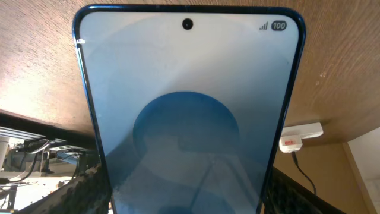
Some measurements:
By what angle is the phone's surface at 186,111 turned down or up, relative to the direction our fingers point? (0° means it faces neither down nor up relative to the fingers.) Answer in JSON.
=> {"direction": "up", "degrees": 2}
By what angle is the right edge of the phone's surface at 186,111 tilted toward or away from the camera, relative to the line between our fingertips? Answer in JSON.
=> {"direction": "toward", "degrees": 1}
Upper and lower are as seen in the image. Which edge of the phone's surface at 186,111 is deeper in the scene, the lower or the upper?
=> Lower
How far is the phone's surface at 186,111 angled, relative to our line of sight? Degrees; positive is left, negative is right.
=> 3
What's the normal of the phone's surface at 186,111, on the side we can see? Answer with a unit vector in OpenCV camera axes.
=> [-0.03, 0.40, -0.91]
